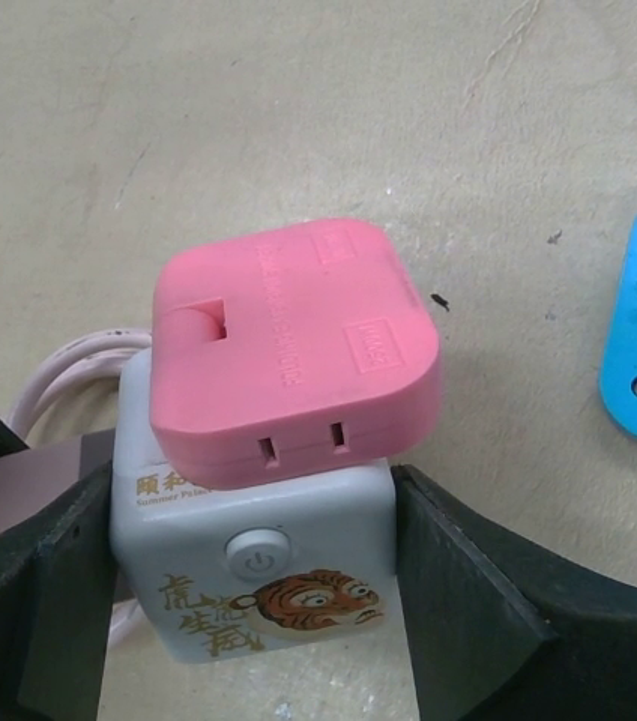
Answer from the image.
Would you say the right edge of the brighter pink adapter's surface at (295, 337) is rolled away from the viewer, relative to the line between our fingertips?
no

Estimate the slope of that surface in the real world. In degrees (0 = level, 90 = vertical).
34°

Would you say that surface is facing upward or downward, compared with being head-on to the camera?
upward

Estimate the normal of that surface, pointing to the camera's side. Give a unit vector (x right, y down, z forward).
x=-0.15, y=-0.70, z=-0.70

